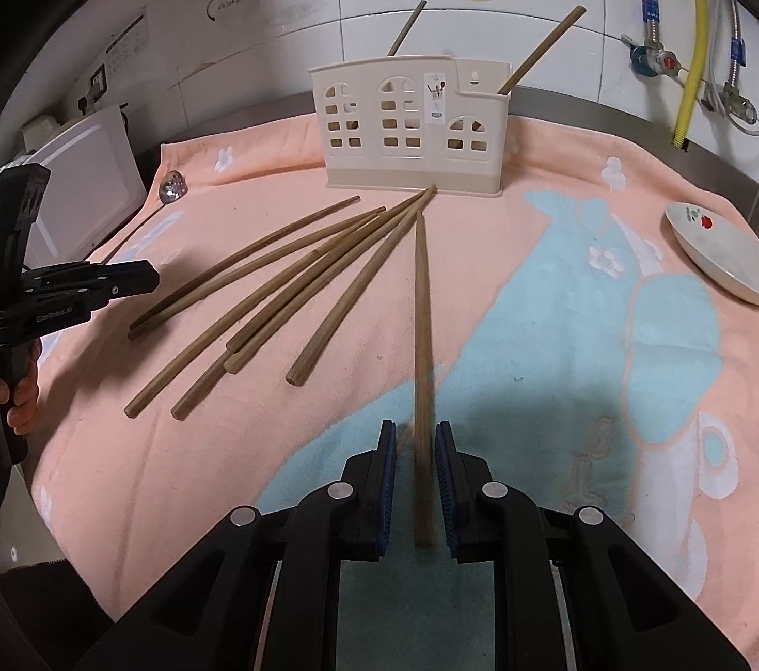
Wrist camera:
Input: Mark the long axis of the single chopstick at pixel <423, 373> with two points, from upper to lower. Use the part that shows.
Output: <420, 200> and <424, 546>
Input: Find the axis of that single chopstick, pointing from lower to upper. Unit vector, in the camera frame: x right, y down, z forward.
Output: x=0.08, y=-0.74, z=0.66
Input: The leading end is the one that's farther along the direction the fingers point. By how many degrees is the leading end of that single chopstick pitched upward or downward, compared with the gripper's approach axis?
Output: up by 36 degrees
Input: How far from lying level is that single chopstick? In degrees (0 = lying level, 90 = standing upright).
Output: 0 degrees
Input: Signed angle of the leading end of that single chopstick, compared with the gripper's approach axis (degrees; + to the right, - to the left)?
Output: 1
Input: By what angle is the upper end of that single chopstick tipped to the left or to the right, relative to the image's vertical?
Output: left by 1 degree
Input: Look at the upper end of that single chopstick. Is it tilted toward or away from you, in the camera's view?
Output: away
